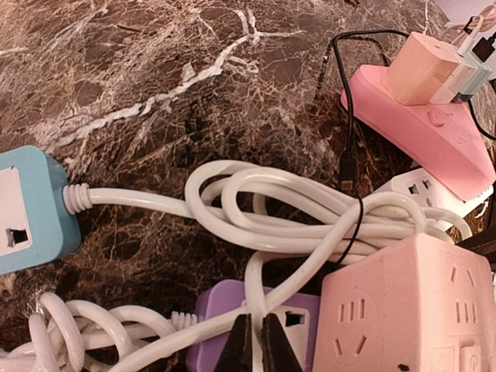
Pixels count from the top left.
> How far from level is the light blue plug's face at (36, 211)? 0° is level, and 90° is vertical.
1°
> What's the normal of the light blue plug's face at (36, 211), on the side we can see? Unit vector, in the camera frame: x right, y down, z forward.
[0.35, -0.13, -0.93]
